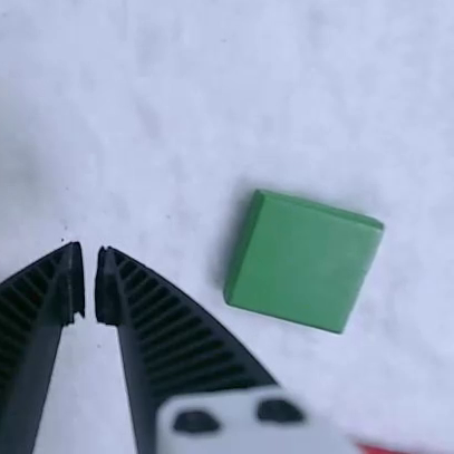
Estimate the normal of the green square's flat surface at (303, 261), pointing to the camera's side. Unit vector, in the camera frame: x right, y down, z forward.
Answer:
[0.14, 0.30, -0.94]
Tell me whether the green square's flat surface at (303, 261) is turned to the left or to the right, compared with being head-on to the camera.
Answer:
To the right.
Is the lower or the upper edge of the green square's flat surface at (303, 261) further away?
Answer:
The lower edge.
